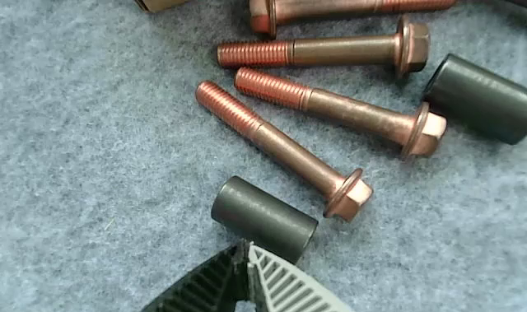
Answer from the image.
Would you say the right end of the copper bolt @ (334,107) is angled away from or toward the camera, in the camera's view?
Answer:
toward
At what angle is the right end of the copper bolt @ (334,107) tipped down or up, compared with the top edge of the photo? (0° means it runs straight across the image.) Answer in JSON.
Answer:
{"direction": "down", "degrees": 18}
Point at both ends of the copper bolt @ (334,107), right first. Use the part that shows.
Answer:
(439,141) and (236,75)
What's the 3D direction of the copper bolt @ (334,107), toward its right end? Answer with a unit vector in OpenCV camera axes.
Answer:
x=0.90, y=0.34, z=-0.29
